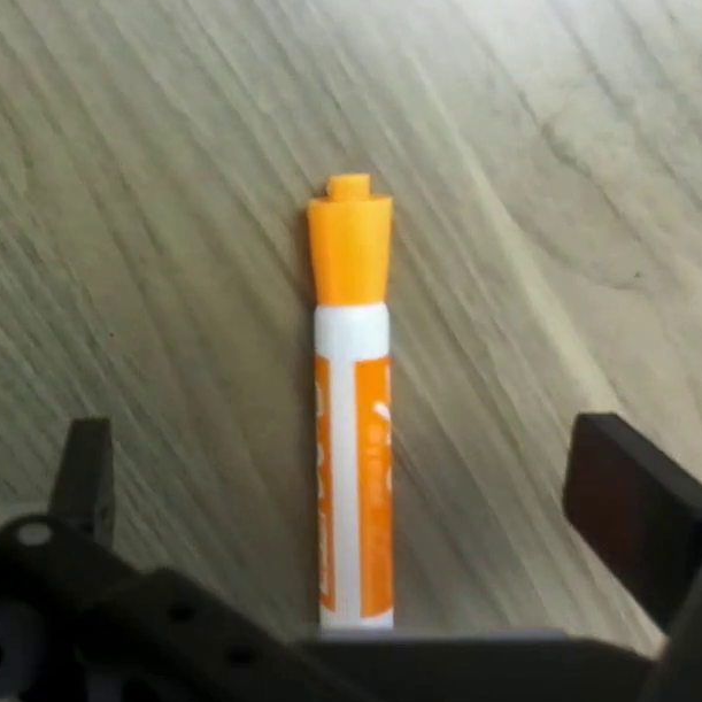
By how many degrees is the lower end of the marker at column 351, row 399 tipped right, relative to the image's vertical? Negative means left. 1
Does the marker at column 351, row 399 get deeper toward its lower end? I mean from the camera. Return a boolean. True
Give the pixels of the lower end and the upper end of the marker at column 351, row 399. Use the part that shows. column 356, row 630 and column 347, row 174
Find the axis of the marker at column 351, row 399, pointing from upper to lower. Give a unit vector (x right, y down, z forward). x=0.02, y=0.98, z=0.21
